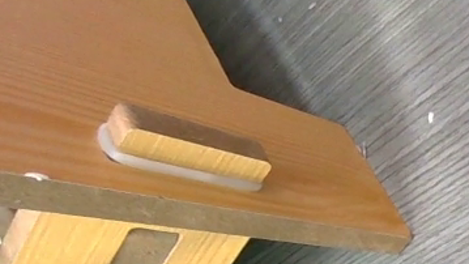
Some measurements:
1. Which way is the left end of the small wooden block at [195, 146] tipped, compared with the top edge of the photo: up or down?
Up.
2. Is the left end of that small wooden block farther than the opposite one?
No.
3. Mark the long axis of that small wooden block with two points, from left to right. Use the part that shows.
[107, 124] and [271, 165]
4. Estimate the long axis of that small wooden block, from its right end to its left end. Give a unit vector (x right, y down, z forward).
x=-0.84, y=-0.22, z=-0.49
